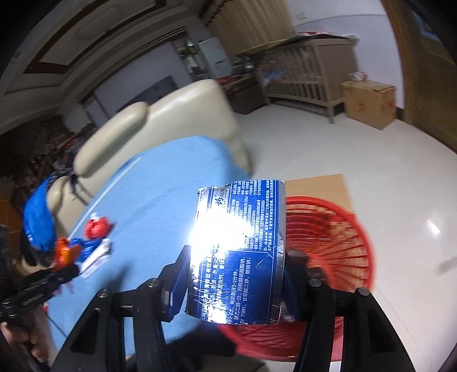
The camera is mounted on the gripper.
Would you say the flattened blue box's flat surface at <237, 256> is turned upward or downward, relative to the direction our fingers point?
upward
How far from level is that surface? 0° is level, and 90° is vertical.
28 deg
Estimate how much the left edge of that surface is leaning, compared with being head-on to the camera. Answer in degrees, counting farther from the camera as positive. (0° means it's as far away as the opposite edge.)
6
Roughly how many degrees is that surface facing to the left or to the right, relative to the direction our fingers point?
10 deg to the left
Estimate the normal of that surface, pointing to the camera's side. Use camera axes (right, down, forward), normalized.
[-0.15, -0.43, -0.89]
